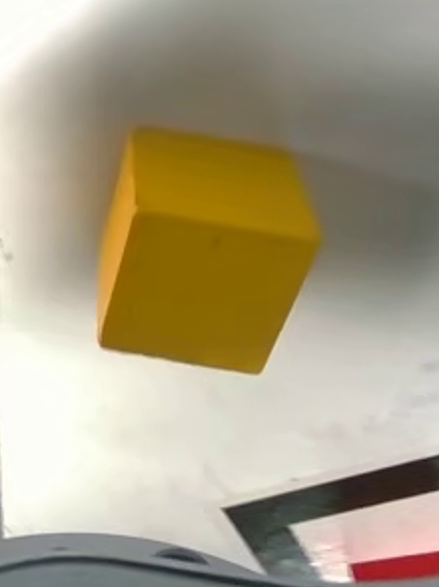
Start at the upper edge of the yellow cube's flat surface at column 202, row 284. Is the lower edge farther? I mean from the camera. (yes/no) yes
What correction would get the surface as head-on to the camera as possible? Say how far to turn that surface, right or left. turn it left by 5 degrees
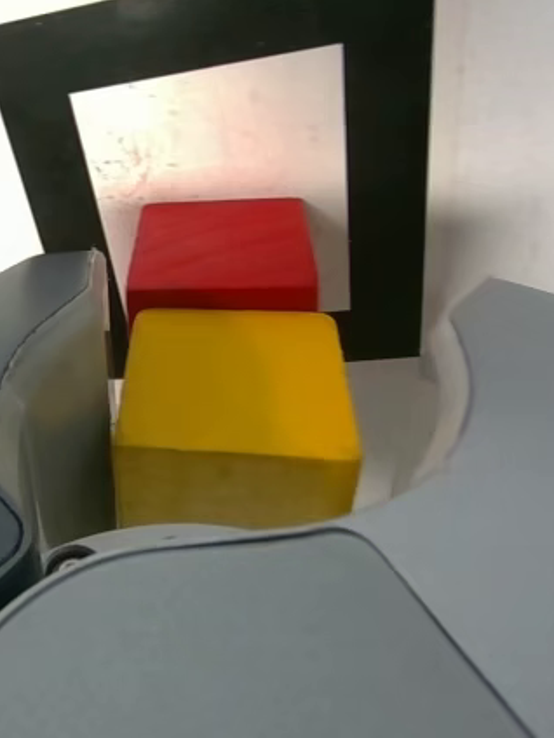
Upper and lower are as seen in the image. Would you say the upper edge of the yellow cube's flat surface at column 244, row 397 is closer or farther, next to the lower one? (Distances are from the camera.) farther
